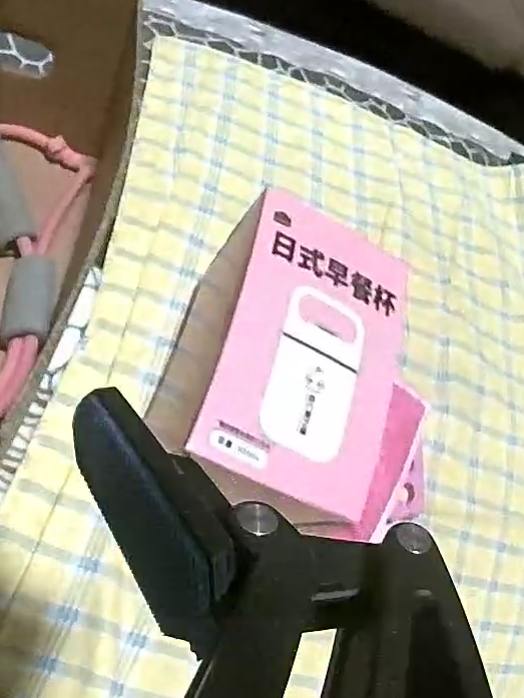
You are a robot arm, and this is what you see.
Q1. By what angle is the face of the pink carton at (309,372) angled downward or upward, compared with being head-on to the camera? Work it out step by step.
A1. Normal (right, down, forward): x=0.45, y=-0.35, z=-0.82
Result: 22 degrees upward.

